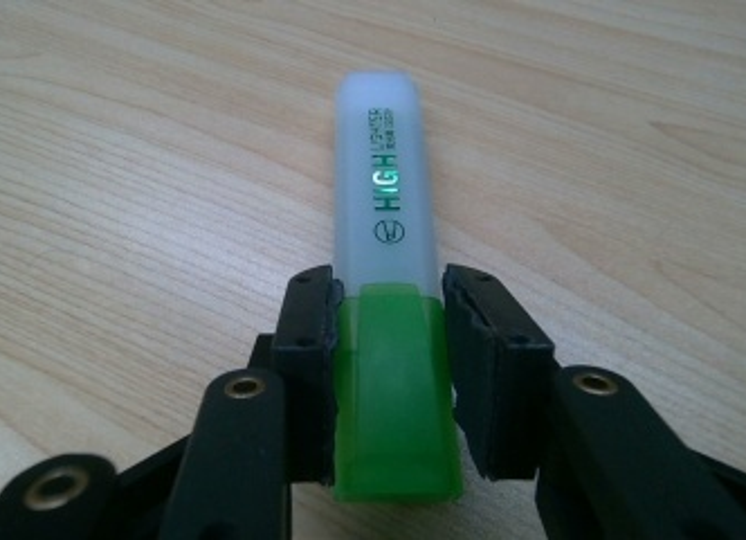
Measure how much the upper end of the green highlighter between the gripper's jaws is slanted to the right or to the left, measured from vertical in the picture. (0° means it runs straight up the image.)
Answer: 3 degrees left
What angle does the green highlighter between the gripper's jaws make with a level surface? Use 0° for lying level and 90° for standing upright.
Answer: 2 degrees
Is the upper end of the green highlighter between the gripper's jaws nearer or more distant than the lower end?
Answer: more distant
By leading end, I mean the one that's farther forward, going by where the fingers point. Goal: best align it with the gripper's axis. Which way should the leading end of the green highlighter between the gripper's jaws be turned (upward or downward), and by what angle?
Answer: turn it 41 degrees down
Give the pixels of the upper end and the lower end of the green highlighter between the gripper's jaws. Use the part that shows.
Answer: [378, 71] and [401, 501]
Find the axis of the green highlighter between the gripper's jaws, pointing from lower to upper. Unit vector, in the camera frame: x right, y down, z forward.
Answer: (-0.03, -0.86, 0.52)
